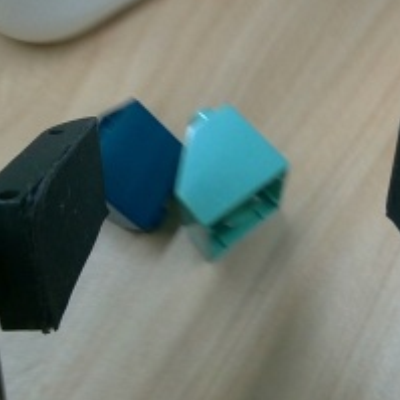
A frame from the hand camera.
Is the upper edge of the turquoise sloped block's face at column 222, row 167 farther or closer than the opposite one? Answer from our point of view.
Farther
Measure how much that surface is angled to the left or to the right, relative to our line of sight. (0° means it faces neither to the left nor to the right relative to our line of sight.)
Left by 1 degree
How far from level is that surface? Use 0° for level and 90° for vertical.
0 degrees
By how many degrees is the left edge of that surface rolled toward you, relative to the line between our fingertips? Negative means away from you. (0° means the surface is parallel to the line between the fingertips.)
-1
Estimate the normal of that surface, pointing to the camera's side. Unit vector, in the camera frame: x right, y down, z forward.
[-0.06, -0.42, -0.90]
